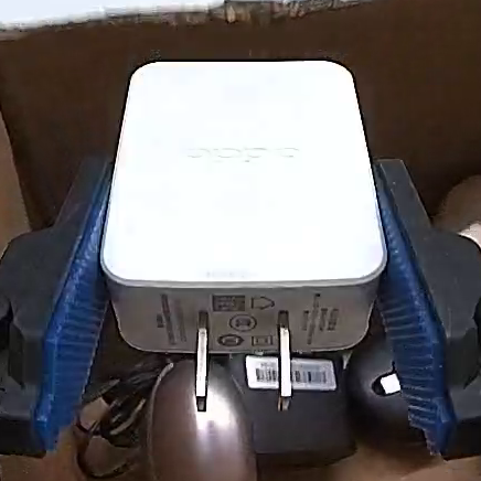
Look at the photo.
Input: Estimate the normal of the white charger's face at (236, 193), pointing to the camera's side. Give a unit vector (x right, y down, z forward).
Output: [0.02, -0.54, -0.84]
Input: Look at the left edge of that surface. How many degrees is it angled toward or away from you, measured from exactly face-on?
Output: 1° toward.
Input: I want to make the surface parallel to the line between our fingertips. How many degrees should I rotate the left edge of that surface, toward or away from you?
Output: Turn it 1° away from me.
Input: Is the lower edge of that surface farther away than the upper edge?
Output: No.
